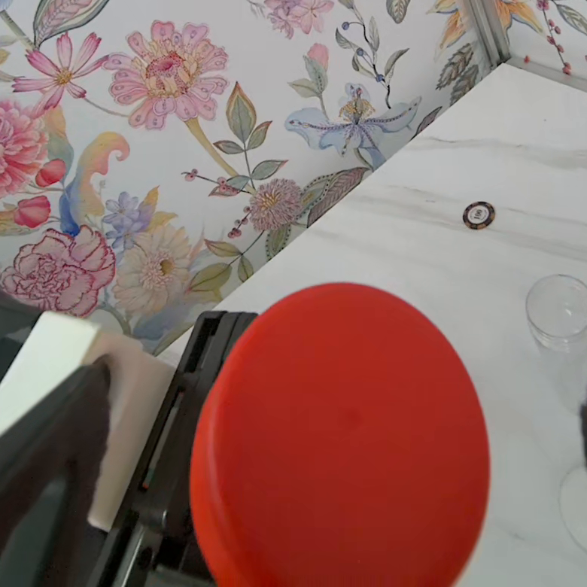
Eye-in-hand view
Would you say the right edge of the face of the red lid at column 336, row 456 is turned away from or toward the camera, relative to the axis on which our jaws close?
away
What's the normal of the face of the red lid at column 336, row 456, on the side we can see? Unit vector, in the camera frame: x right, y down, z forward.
[0.07, -0.36, -0.93]
